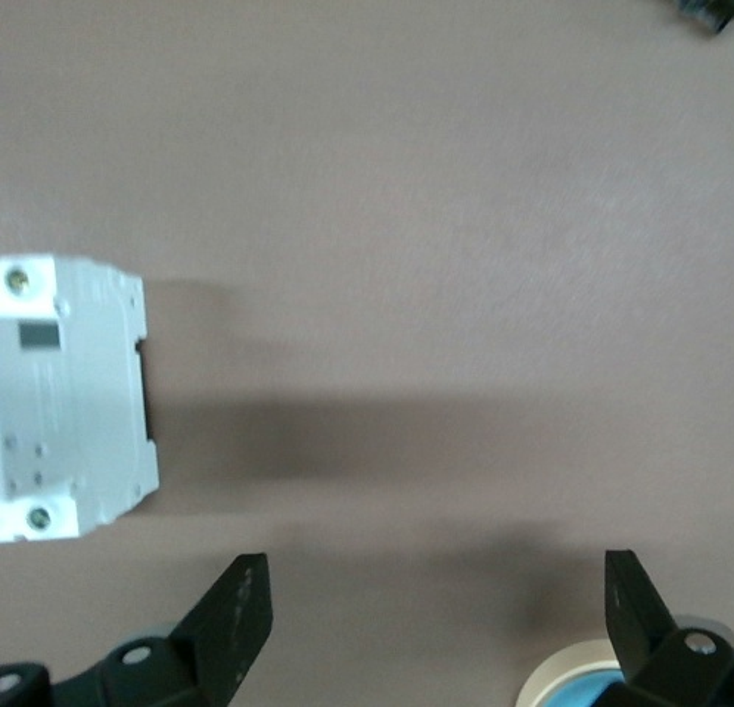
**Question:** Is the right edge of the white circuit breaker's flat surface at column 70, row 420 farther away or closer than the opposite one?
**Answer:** farther away

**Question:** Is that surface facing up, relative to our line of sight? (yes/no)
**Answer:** yes

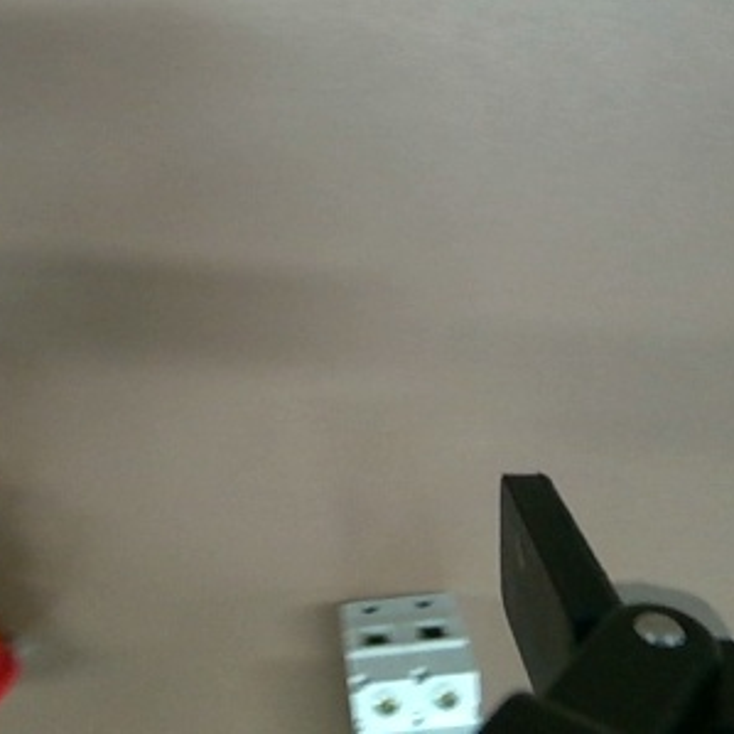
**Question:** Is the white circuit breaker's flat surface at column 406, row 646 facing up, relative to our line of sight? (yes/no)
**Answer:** yes

